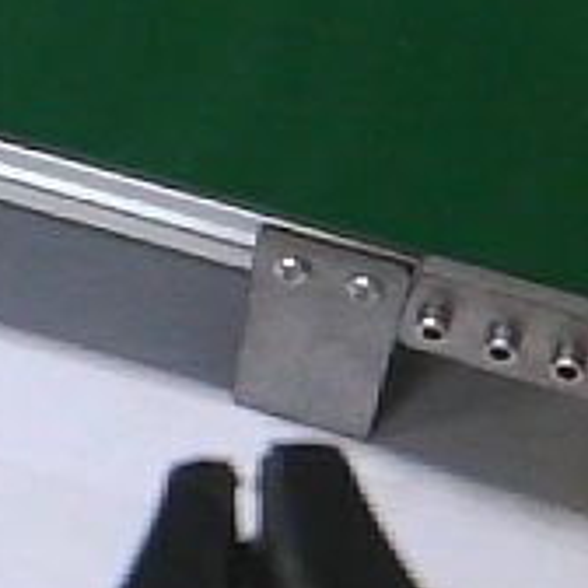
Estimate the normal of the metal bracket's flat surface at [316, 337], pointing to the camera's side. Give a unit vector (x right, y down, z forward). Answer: [-0.28, 0.78, -0.55]
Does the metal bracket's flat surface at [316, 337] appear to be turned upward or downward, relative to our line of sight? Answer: down
